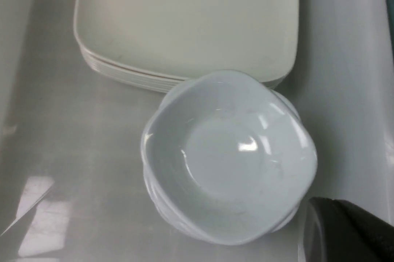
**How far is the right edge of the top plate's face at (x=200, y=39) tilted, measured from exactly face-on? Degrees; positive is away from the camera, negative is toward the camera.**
6

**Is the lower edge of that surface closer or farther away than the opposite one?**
closer

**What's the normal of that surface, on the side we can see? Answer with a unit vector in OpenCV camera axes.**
(0.08, -0.31, -0.95)

